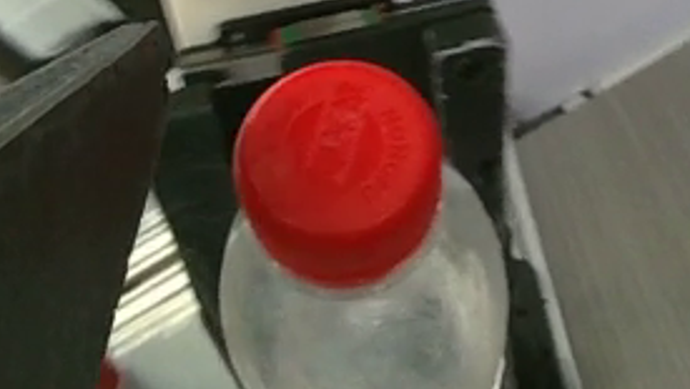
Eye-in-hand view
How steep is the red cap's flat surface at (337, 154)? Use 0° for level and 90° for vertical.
39 degrees
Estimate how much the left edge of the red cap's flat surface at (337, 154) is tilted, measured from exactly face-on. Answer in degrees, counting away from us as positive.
7
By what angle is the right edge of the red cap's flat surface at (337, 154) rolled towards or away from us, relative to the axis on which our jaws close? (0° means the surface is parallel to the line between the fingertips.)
0 degrees
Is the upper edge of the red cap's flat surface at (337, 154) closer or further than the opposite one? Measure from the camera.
further
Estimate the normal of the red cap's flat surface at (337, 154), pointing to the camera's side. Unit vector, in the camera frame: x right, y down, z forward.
x=-0.11, y=-0.34, z=-0.93
